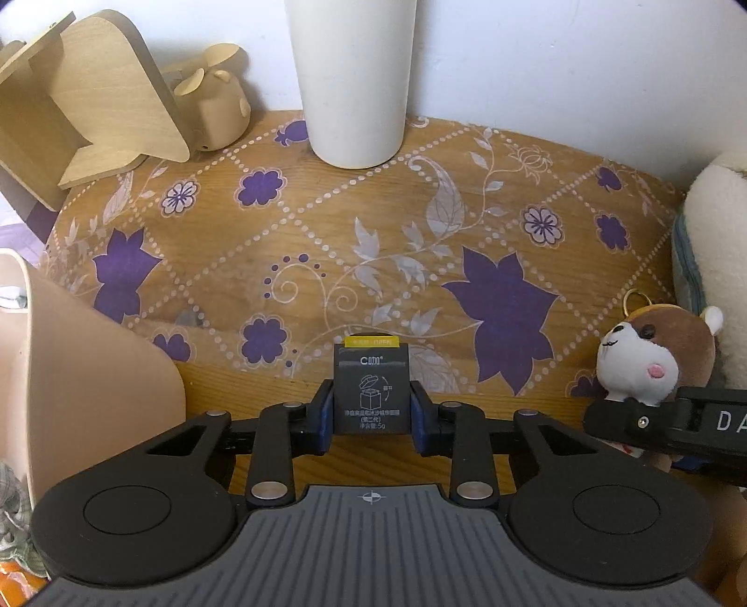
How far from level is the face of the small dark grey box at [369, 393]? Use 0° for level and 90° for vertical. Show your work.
Normal (right, down, forward): x=-0.05, y=-0.29, z=-0.96
Up: x=0.01, y=-0.33, z=-0.94
Result: 4°.

